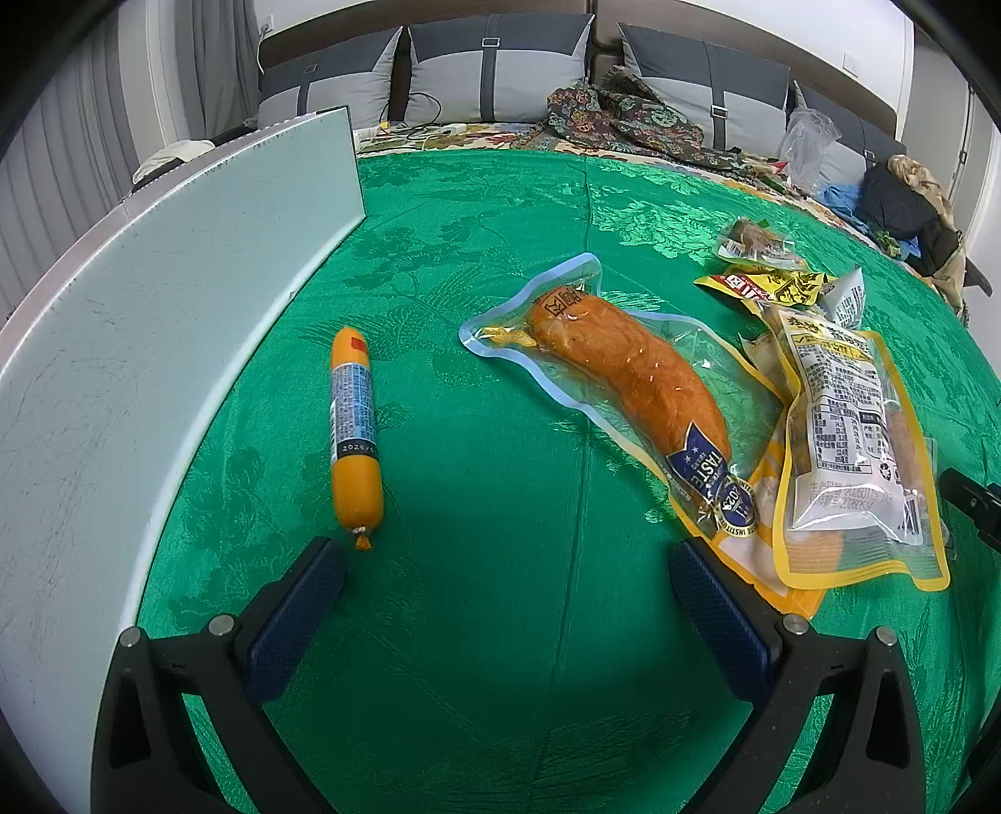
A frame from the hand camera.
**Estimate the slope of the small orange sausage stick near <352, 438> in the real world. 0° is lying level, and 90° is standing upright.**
4°

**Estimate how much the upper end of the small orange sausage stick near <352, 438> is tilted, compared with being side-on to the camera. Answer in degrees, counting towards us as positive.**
-36

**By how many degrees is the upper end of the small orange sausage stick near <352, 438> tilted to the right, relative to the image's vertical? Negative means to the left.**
-3

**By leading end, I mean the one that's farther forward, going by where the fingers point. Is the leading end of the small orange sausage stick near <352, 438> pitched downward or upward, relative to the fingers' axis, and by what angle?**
upward by 44°

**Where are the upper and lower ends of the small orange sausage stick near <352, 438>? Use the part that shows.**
<350, 327> and <363, 549>

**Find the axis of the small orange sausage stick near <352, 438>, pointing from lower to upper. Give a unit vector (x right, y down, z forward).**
[-0.25, -0.80, 0.55]

